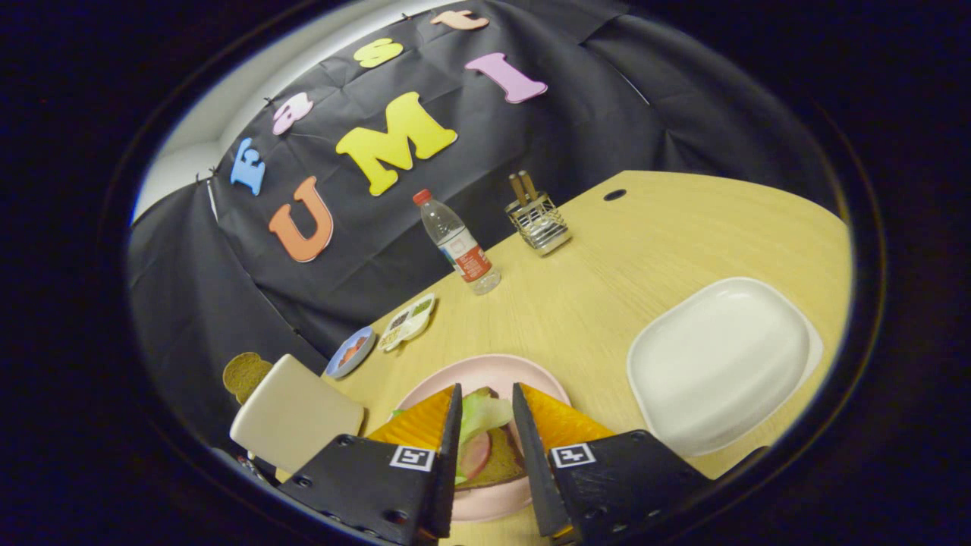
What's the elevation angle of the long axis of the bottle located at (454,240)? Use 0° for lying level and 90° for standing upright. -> 83°
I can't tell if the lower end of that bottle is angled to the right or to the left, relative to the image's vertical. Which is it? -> Right
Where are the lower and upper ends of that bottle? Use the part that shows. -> (491,289) and (418,192)
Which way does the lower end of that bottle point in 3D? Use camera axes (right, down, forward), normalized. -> (0.53, 0.81, 0.25)
